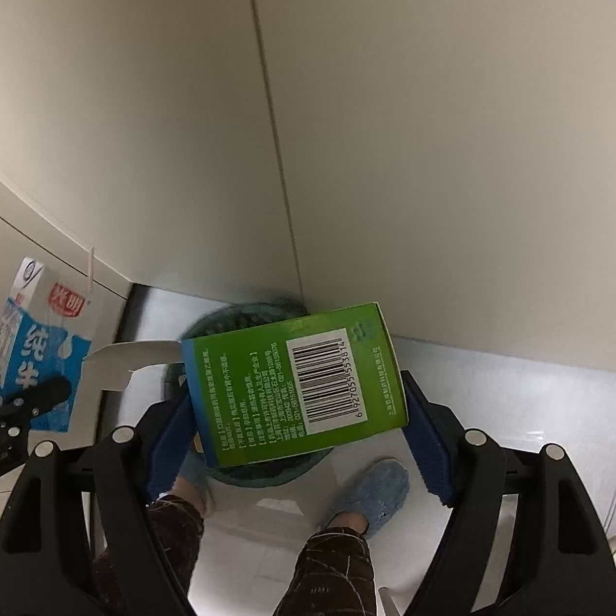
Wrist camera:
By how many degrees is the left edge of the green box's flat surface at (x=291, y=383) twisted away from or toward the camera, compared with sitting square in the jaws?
0 degrees

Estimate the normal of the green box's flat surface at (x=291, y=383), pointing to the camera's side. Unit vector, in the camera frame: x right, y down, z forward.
[0.02, -0.26, -0.96]

